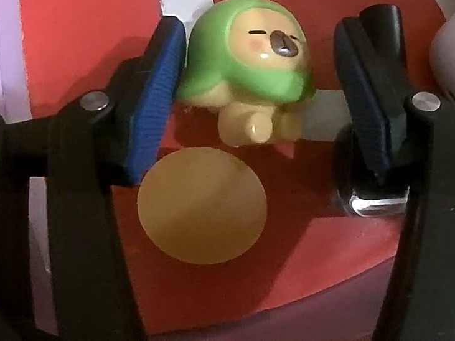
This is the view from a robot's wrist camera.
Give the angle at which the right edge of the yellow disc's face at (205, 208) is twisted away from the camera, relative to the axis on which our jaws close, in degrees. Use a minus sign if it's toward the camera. 5
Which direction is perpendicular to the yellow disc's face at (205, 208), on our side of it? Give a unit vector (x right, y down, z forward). x=0.02, y=-0.02, z=-1.00
